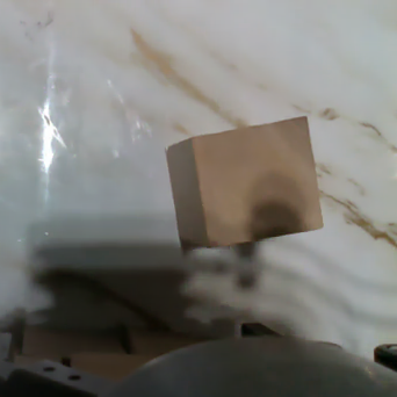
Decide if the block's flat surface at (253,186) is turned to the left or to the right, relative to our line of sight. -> right
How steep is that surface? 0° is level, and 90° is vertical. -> 1 degree
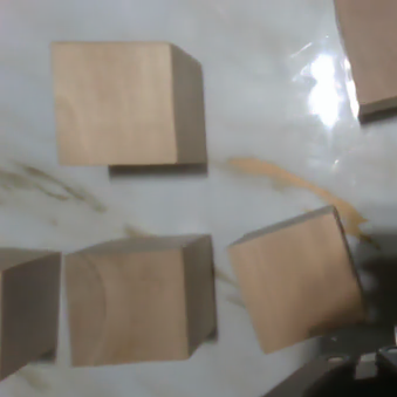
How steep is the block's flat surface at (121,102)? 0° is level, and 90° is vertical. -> 2 degrees
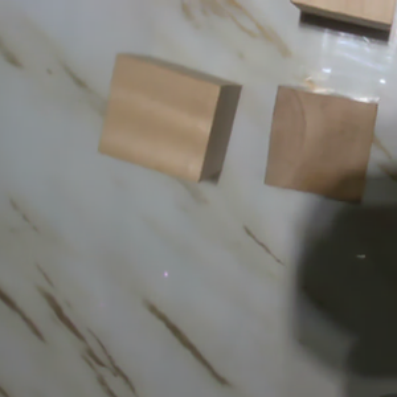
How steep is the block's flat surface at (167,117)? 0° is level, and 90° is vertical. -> 1 degree
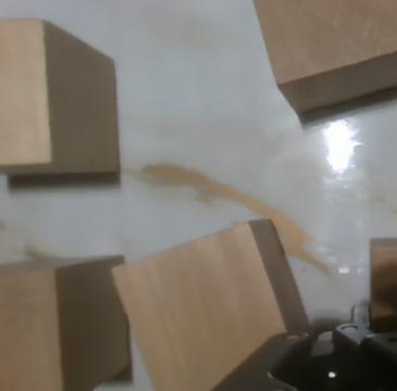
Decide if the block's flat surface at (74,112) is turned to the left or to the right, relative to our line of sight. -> right
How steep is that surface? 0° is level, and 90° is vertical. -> 89 degrees
